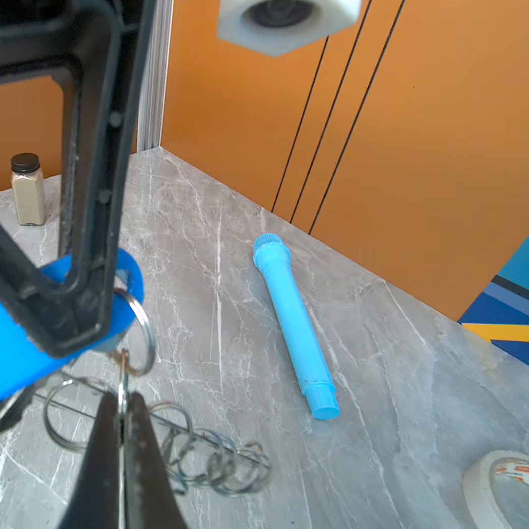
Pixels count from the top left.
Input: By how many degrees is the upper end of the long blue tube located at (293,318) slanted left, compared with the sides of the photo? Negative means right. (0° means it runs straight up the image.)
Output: 19
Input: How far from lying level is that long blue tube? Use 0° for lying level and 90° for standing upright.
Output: 4 degrees.
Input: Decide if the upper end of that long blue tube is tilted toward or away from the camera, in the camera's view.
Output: Away.
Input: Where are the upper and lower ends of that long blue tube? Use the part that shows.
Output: (264,234) and (329,419)
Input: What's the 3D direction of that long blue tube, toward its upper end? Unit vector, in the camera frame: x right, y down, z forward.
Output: (-0.21, -0.71, 0.67)
